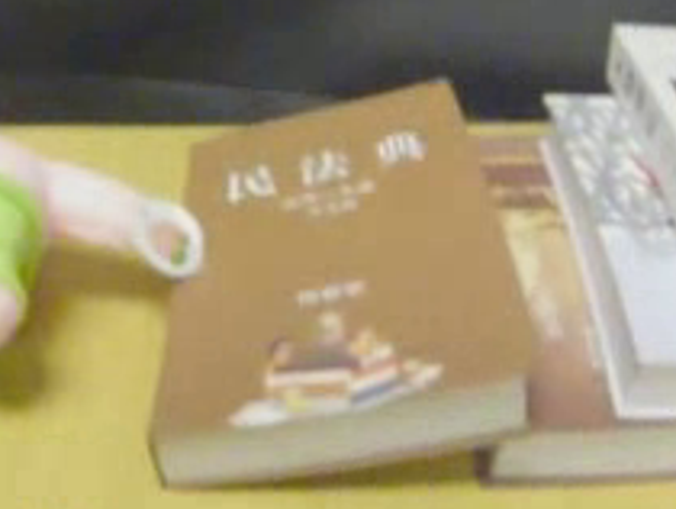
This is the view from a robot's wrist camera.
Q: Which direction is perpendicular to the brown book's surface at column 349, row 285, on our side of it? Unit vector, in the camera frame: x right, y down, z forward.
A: [-0.19, -0.78, -0.60]
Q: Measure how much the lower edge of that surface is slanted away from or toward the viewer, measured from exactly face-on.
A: Toward the viewer by 50°.
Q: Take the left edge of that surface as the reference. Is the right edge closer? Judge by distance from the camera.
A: Yes.
